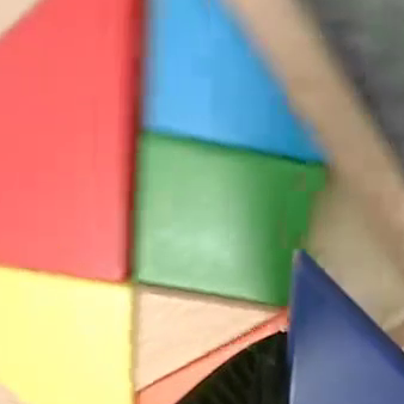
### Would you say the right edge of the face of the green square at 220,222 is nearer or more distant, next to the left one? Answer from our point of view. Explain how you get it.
Normal (right, down, forward): x=-0.24, y=0.42, z=-0.87
Result: nearer

